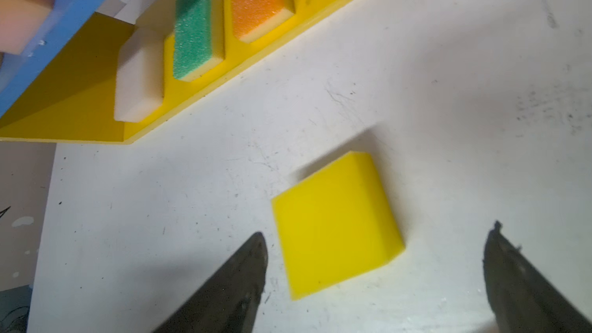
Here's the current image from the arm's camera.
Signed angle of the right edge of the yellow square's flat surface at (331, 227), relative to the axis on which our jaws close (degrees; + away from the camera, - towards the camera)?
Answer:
-30
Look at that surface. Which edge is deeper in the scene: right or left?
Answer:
the left edge
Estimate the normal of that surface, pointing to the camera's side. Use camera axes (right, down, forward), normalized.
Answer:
[-0.71, 0.00, -0.70]
